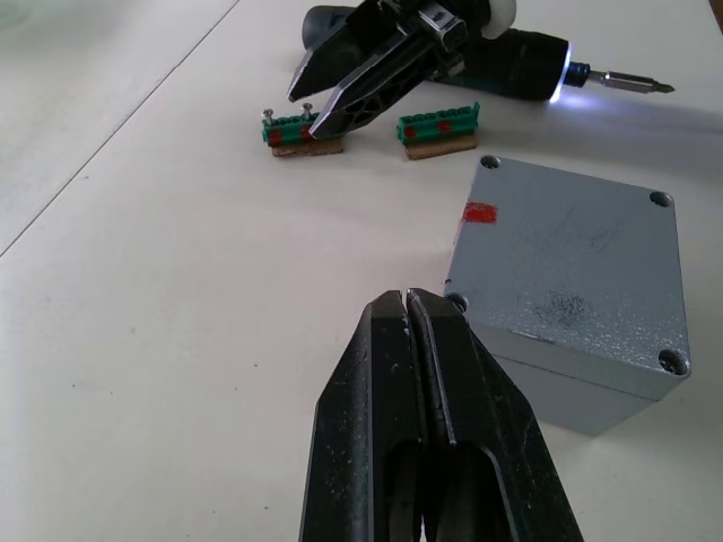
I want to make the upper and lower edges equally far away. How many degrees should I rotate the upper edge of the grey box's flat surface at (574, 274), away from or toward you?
turn it toward me by 39°
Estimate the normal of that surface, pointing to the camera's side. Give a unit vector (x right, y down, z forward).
(-0.03, -0.60, -0.80)
